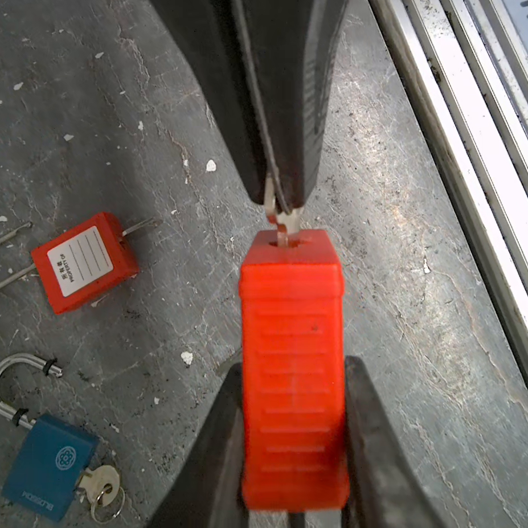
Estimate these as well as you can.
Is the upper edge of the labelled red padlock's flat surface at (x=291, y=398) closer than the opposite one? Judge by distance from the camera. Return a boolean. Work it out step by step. Normal (right, down, forward): x=-0.06, y=0.28, z=-0.96
Result: true
